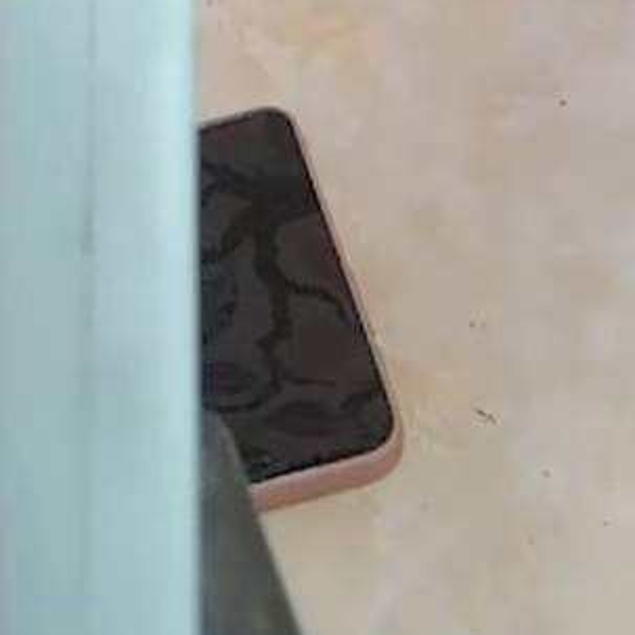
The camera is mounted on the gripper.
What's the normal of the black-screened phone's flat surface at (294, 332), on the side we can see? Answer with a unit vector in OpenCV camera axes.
x=-0.14, y=-0.62, z=-0.77
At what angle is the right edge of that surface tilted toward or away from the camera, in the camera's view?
11° toward the camera
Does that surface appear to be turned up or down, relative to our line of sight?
Up
